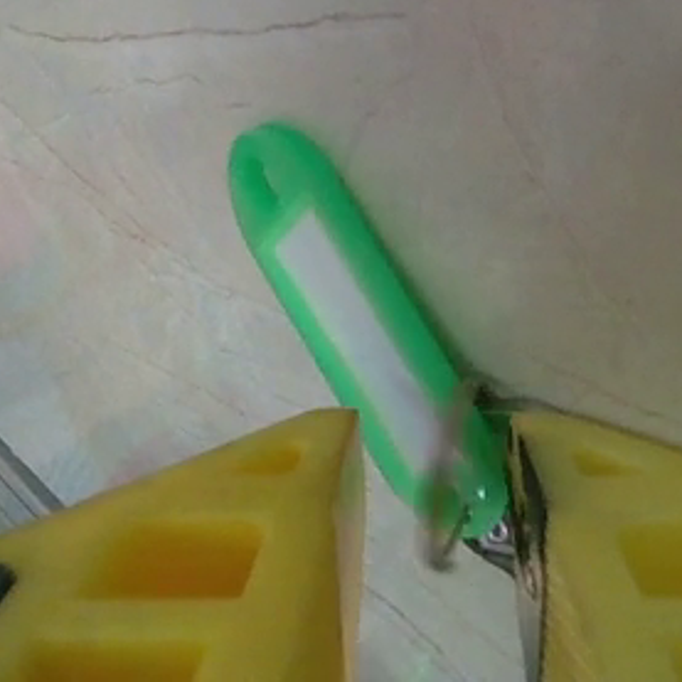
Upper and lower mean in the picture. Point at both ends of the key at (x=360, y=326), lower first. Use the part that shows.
(x=483, y=535) and (x=247, y=131)
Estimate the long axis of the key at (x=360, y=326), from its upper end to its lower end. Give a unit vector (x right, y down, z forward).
[0.51, 0.86, -0.02]
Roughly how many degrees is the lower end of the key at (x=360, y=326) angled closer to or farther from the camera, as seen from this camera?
1° closer to the camera.
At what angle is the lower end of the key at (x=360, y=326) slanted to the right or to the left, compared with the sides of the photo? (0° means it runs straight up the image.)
30° to the right.
